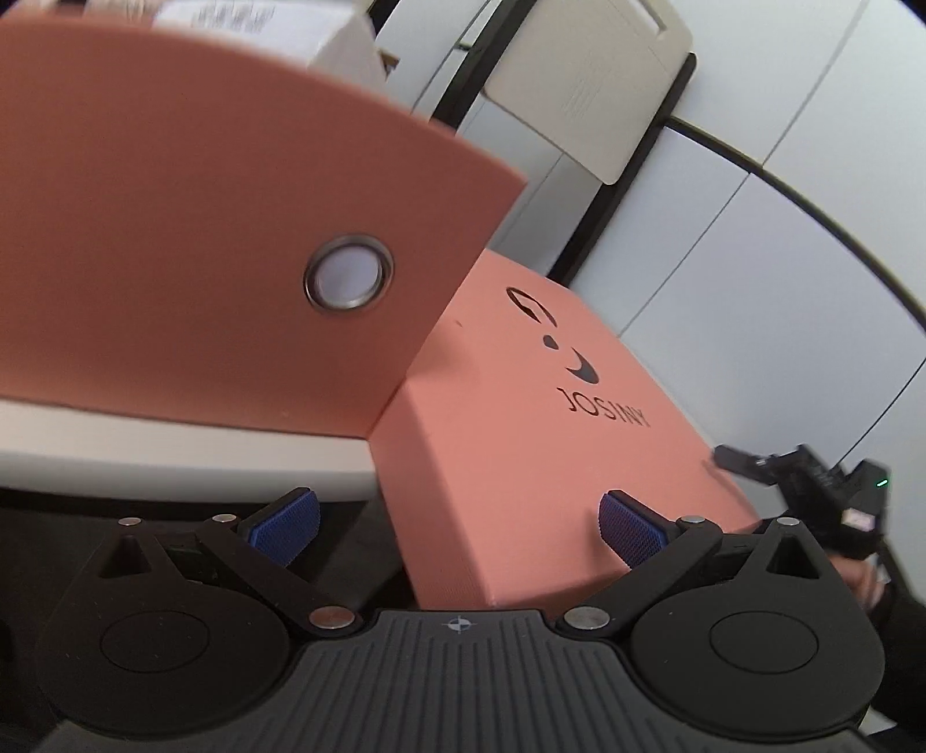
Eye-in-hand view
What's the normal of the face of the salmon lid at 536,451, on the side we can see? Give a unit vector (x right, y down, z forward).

[0.48, -0.75, -0.46]

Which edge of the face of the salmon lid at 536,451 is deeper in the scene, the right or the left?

right

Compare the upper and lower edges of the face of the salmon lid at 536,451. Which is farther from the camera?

upper

